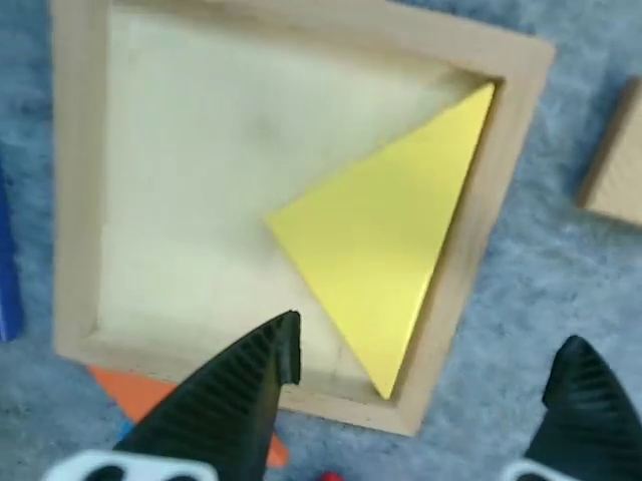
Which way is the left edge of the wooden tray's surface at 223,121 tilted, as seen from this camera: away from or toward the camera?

Away

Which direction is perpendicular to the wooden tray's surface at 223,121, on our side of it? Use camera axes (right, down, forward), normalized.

x=-0.20, y=0.29, z=-0.94

